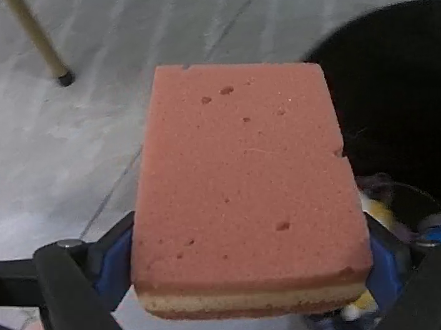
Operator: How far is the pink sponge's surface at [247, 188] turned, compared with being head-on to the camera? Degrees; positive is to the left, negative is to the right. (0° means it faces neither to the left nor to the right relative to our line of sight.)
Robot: 0
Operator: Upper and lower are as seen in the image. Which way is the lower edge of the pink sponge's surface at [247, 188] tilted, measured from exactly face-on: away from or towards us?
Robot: towards us
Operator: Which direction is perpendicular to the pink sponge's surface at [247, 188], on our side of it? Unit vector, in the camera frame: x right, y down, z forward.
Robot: [-0.04, -0.65, -0.76]
